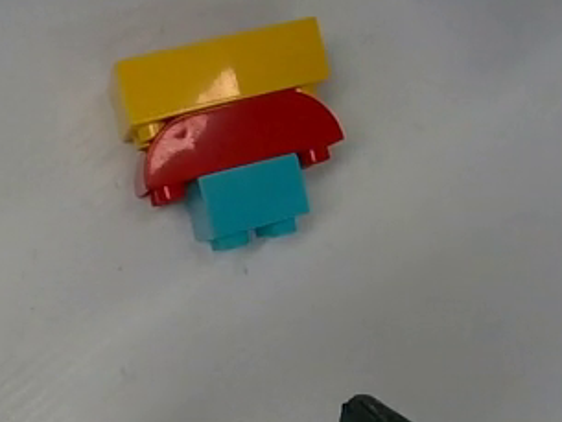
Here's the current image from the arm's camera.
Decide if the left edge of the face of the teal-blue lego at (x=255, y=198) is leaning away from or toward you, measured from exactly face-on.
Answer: Toward me.
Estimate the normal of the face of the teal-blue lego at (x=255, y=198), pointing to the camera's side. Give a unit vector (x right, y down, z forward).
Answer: x=0.30, y=-0.02, z=-0.95
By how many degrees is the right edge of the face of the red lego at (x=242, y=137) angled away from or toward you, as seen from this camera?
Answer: 14 deg away from me.
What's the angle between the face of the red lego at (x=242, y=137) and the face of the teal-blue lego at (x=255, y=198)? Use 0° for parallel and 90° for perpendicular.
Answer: 2 deg.
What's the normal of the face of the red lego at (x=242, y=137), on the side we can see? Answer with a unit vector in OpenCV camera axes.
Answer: x=0.29, y=-0.05, z=-0.96
